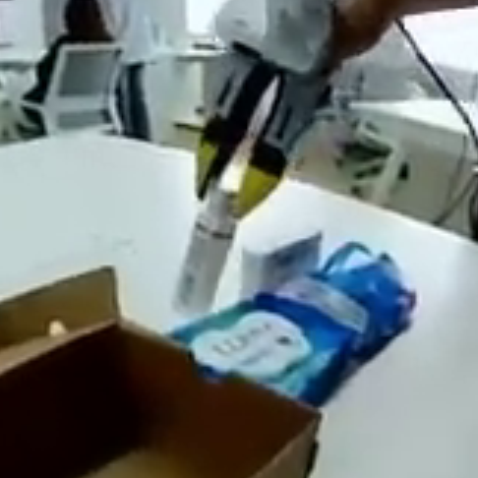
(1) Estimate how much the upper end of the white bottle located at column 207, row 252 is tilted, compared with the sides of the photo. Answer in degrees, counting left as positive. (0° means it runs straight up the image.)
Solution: -16
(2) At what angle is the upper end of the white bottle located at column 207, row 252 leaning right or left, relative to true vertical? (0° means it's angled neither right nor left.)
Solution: right by 10 degrees
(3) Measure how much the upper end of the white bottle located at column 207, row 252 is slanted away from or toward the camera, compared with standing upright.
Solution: toward by 6 degrees
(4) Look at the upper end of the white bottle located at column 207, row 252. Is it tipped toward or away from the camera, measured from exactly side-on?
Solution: toward
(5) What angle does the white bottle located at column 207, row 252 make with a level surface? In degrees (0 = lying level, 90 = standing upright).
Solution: 78 degrees
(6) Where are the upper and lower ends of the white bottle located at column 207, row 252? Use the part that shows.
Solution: column 224, row 188 and column 189, row 315
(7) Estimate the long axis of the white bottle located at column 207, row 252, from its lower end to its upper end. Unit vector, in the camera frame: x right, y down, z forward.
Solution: x=0.27, y=-0.87, z=-0.41
